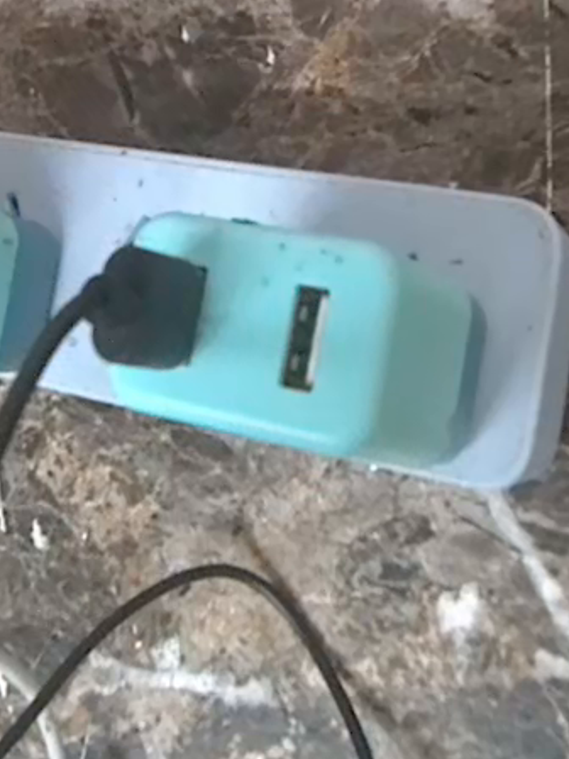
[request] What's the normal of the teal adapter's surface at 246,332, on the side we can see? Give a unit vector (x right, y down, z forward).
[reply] x=-0.38, y=-0.04, z=-0.92
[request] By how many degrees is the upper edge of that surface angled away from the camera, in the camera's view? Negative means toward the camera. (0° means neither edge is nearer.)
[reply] 5
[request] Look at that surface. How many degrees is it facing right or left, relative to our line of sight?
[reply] left by 24°
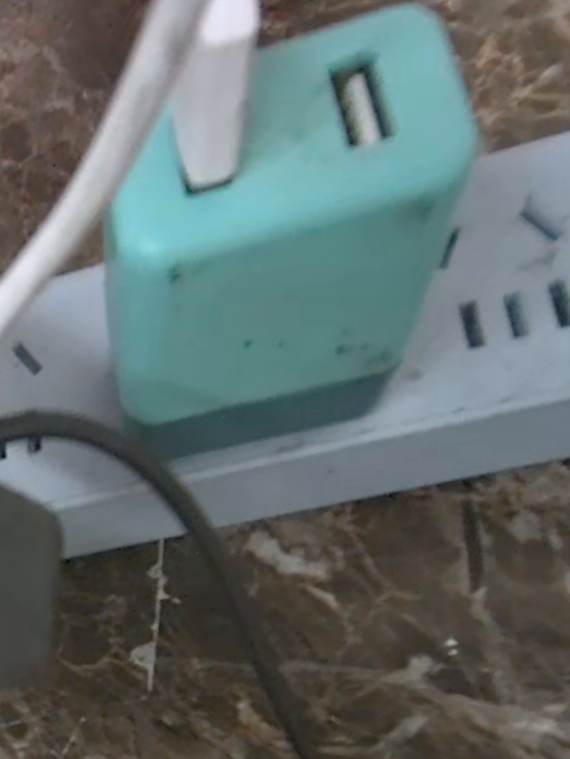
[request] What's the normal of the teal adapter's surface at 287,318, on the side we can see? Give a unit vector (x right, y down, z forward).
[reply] x=0.23, y=0.82, z=-0.53
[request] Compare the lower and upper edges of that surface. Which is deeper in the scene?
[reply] lower
